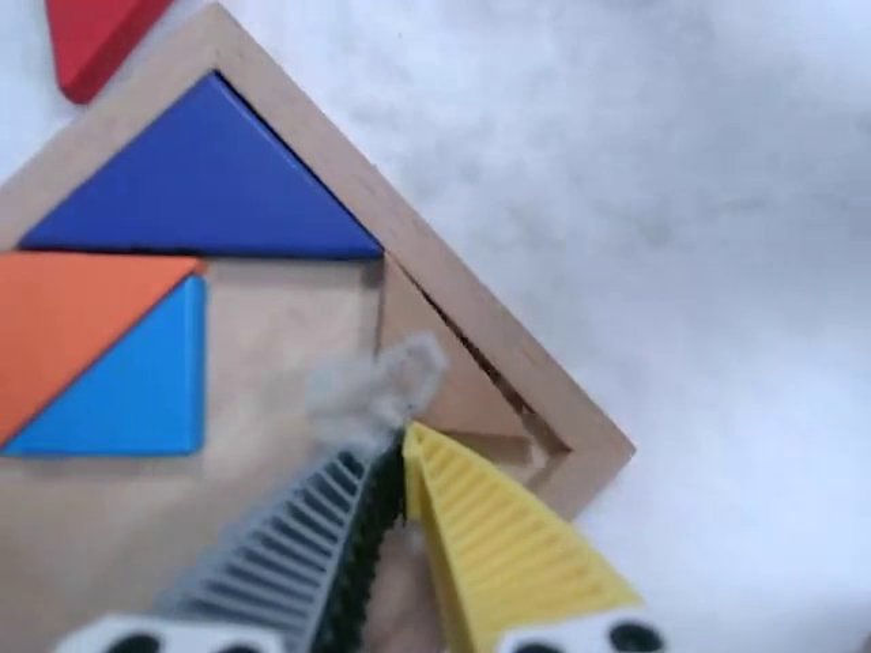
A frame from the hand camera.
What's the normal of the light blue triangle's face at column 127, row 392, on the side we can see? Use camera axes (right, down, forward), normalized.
[0.08, -0.04, -1.00]
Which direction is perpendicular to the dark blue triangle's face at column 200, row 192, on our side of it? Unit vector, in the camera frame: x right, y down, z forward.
[0.07, -0.02, -1.00]
